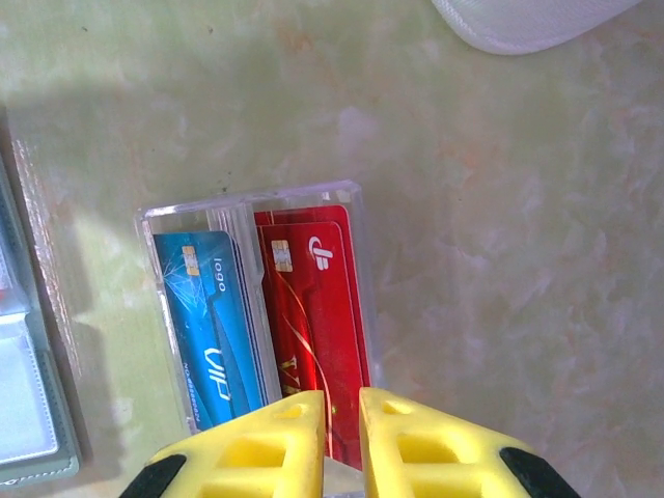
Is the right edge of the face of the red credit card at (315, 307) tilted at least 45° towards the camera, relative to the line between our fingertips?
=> no
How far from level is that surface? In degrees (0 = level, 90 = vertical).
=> 41°
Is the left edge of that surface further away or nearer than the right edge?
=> further away
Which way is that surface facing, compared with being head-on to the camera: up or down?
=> down
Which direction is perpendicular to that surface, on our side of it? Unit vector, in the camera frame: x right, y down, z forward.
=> (-0.56, 0.20, -0.81)
